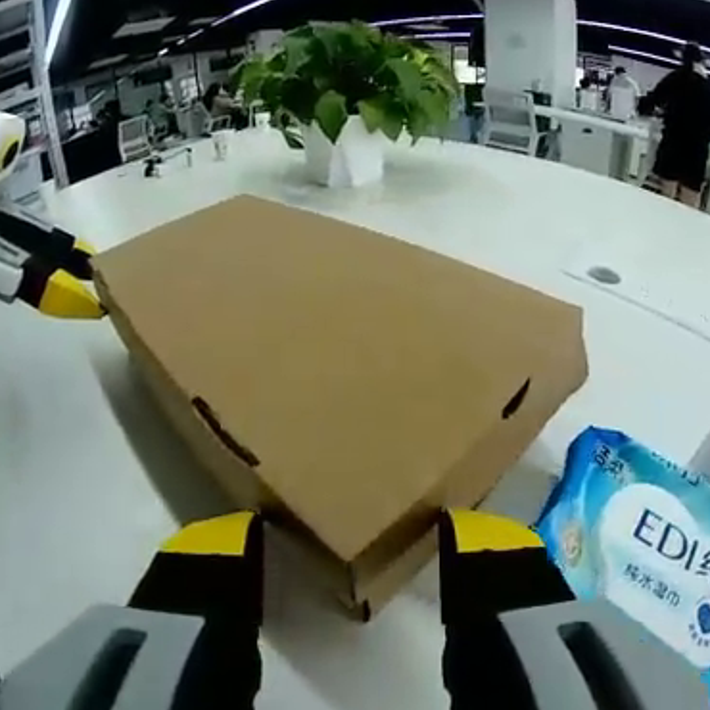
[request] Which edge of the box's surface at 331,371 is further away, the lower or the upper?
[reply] Upper.
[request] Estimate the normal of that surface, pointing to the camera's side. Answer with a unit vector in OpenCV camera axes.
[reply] (-0.07, -0.77, -0.63)
